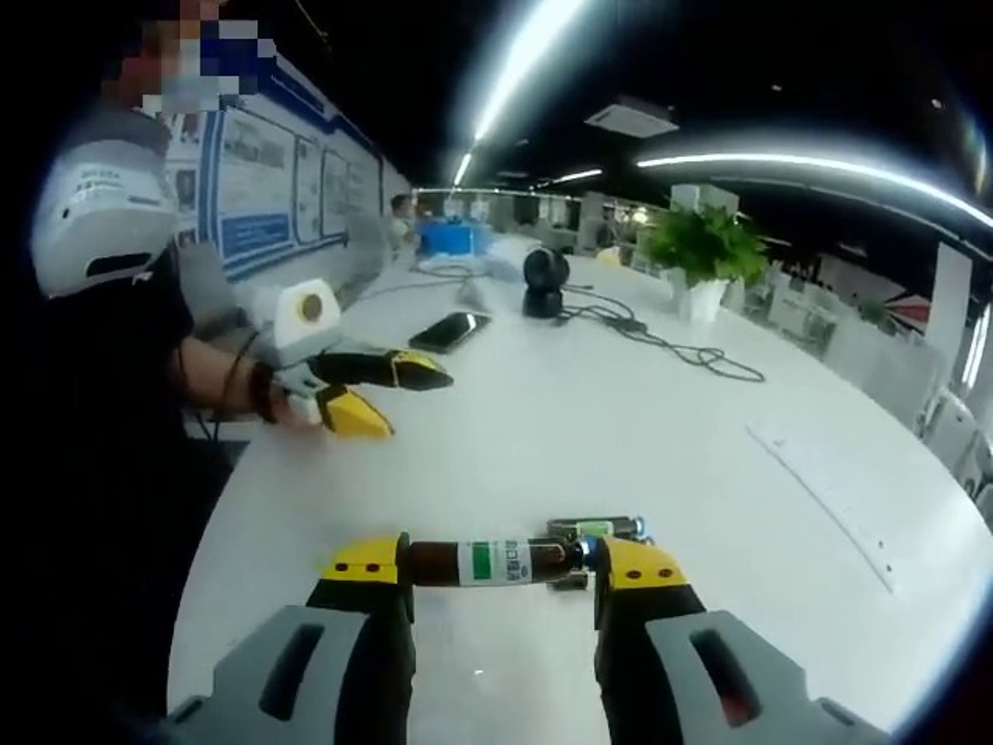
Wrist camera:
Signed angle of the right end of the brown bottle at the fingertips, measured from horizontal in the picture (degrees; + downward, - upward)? -1
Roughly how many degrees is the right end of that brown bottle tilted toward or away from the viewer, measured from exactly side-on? 1 degree toward
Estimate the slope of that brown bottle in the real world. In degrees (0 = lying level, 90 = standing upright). 3 degrees
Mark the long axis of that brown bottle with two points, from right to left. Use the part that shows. [588, 557] and [407, 562]
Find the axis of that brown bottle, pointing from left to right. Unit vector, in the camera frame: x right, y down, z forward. (1.00, -0.02, 0.00)
